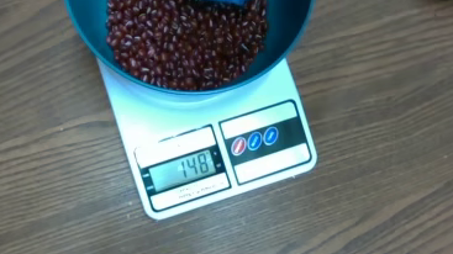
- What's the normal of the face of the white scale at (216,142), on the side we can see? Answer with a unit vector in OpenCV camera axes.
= [0.14, -0.11, -0.98]
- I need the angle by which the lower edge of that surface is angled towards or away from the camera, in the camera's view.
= towards by 4°
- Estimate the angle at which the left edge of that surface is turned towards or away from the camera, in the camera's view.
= towards by 7°
